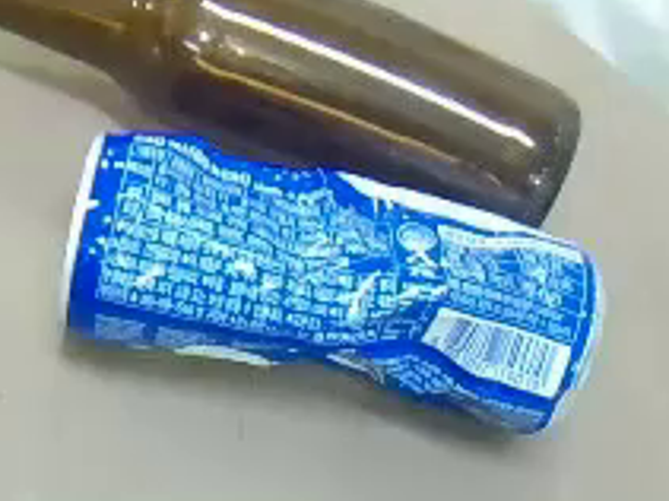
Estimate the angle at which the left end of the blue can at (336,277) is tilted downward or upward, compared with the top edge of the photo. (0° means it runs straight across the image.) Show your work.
Ends: left (74,219); right (593,351)
Result: 14° up
